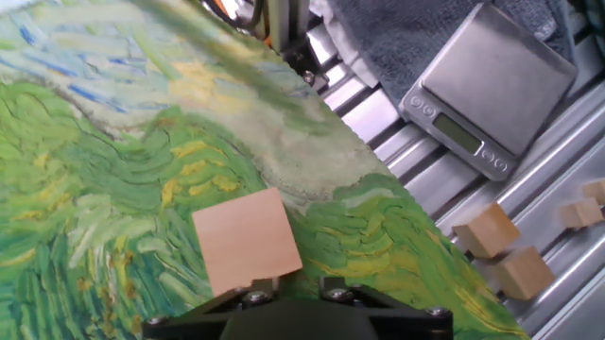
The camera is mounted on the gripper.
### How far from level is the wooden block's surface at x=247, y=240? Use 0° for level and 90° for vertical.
1 degree

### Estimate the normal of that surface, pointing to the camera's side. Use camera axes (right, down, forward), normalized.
x=0.05, y=-0.21, z=-0.98

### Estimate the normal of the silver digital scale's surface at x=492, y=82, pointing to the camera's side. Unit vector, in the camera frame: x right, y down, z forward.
x=0.05, y=-0.17, z=-0.98

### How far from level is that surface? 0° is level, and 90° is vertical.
2 degrees

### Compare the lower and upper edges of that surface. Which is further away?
the upper edge

